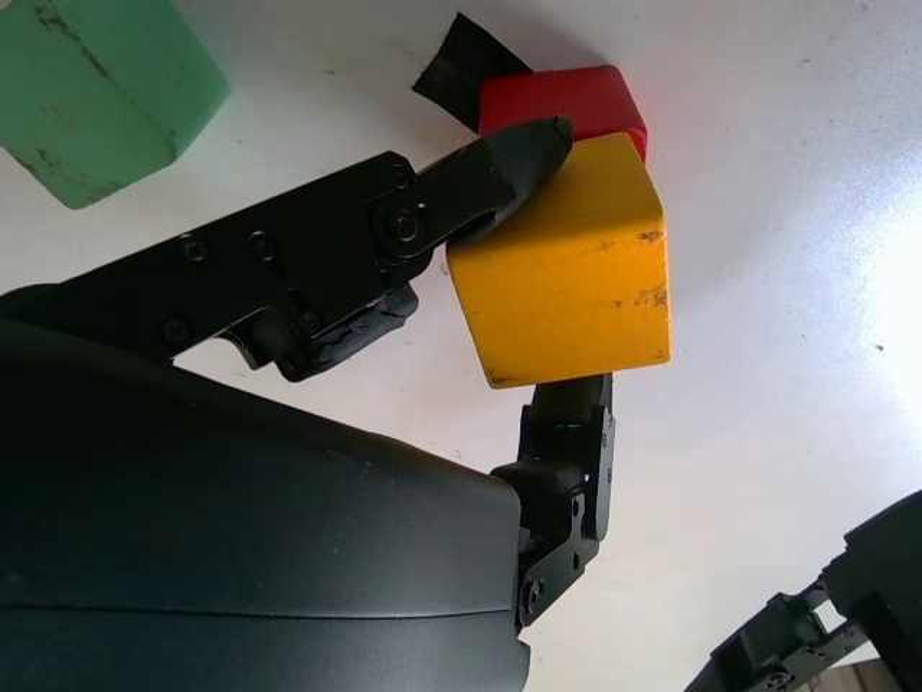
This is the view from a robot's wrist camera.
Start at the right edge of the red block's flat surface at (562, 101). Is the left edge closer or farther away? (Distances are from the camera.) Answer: Farther away
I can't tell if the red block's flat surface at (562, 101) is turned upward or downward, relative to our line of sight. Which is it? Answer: Up
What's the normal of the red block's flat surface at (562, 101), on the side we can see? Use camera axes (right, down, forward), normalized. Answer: (-0.17, -0.71, -0.68)
